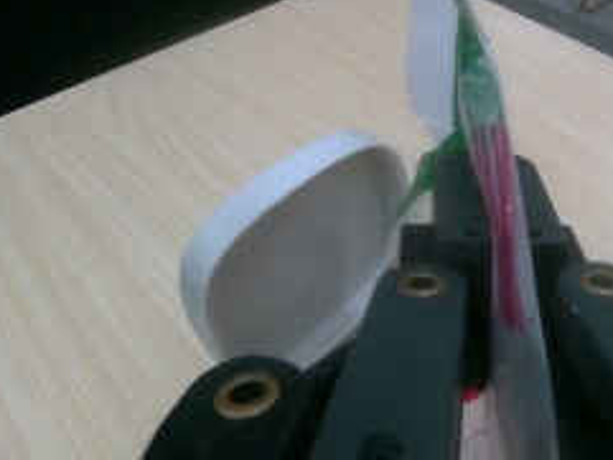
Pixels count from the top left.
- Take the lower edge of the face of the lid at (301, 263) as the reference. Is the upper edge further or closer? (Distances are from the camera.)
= Closer.
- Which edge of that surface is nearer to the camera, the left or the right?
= Left.
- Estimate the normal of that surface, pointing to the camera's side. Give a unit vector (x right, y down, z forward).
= x=0.69, y=0.54, z=-0.48
